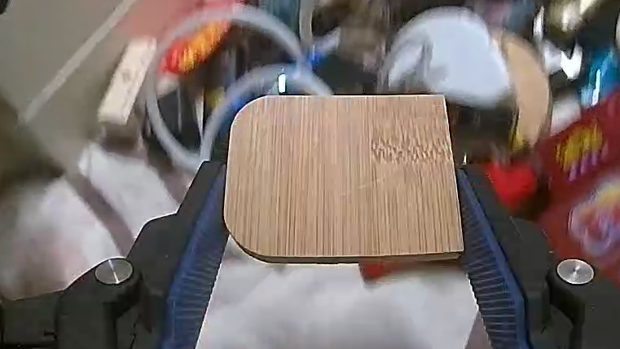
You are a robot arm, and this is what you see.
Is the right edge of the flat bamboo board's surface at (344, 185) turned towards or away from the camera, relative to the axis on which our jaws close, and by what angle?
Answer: 0 degrees.
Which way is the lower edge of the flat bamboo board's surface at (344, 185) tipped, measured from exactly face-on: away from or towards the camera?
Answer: Towards the camera.
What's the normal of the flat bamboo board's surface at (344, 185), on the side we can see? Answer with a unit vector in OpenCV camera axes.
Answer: (-0.05, -0.34, -0.94)
